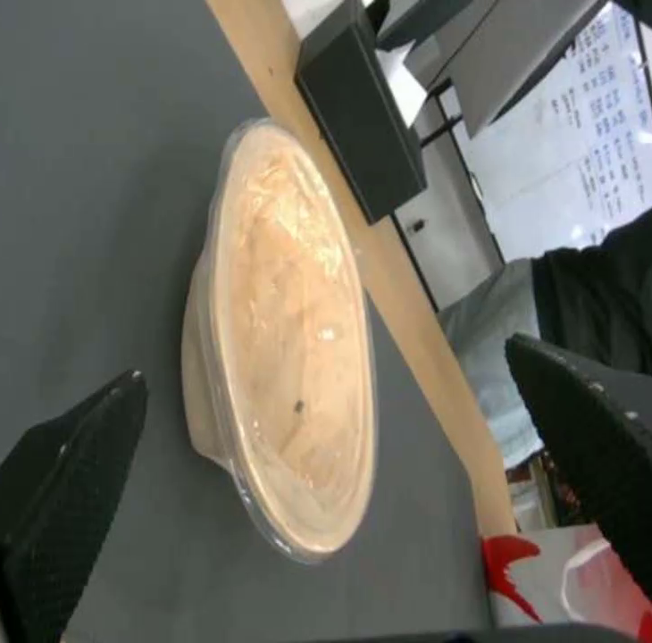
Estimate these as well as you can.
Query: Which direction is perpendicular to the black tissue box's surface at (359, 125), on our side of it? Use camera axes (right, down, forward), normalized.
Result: x=-0.06, y=0.69, z=-0.72
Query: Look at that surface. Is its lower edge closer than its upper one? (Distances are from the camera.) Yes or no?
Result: No.
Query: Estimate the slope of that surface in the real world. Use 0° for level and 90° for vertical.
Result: 89 degrees.
